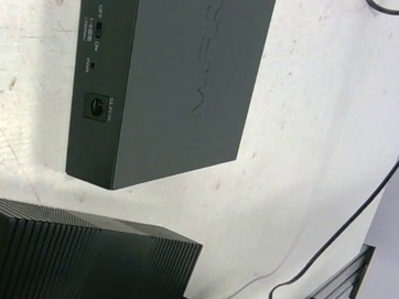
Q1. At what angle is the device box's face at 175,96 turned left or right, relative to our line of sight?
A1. 57° right

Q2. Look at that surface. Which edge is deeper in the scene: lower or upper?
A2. the lower edge

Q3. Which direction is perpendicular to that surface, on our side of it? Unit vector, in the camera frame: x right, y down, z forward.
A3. (0.84, 0.25, -0.47)

